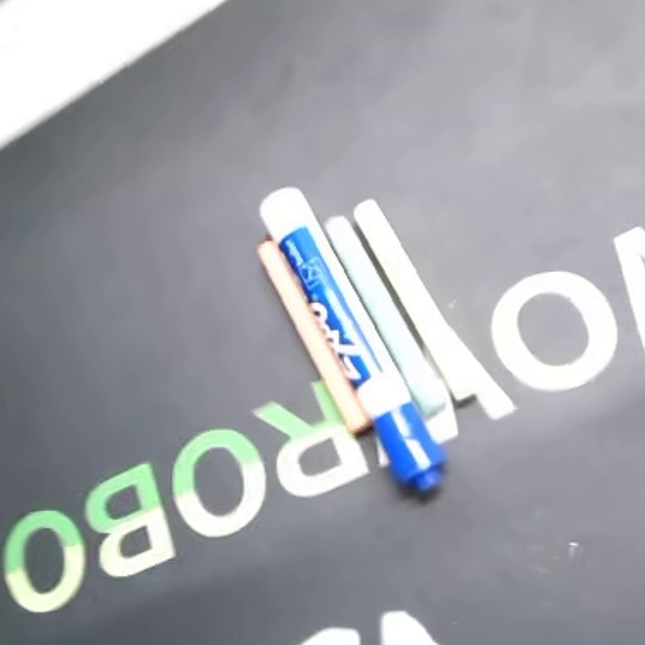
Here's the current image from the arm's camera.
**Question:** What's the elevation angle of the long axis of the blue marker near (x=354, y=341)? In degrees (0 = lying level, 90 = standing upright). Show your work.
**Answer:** Ends: upper (x=277, y=190); lower (x=430, y=489)
Axis, lower to upper (right, down, forward): [-0.42, -0.84, 0.34]
Up: [-0.31, -0.22, -0.93]
Result: 0°

